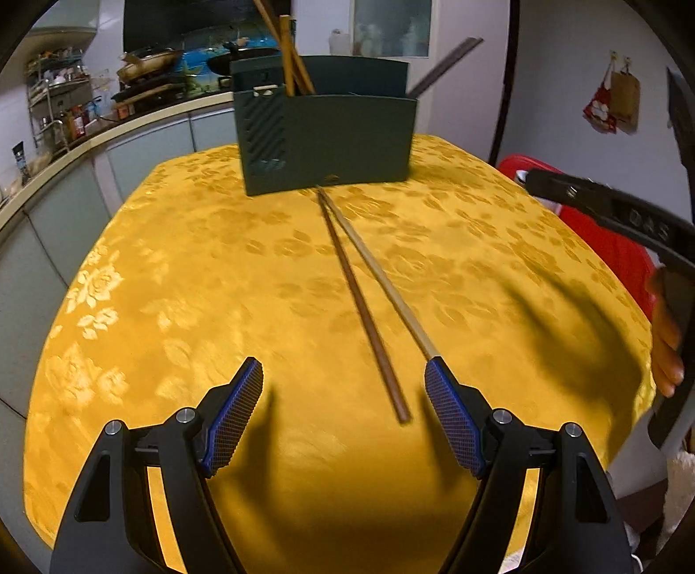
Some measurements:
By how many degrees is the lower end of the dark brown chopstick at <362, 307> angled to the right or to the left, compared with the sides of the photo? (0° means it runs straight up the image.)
Right by 21 deg
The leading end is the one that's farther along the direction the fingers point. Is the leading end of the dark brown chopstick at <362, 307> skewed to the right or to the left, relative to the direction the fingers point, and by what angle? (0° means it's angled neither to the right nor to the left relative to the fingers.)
Left by 16 deg
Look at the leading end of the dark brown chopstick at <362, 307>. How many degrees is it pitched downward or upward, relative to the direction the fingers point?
Up by 31 deg
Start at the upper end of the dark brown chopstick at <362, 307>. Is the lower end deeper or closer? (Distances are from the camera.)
Closer
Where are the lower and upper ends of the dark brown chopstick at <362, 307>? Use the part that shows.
<406, 423> and <316, 192>
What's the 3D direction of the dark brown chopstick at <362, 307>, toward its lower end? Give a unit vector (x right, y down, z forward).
[0.25, 0.69, -0.68]
